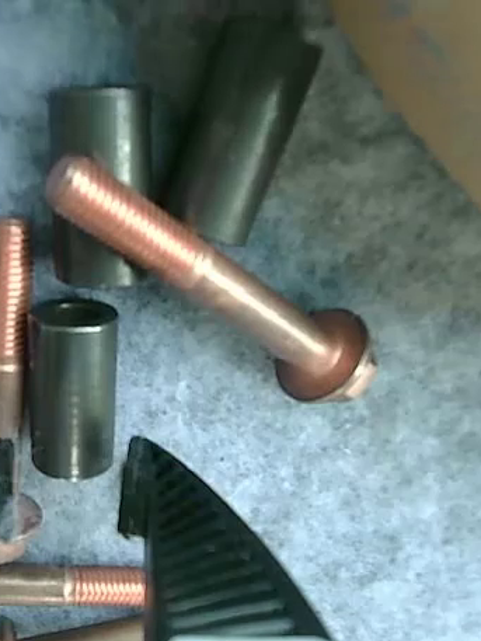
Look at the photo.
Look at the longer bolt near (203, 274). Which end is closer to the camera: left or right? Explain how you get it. Ends: left (52, 168); right (366, 387)
Axis, right to left (right, down, forward): [-0.65, -0.46, -0.60]
Result: left
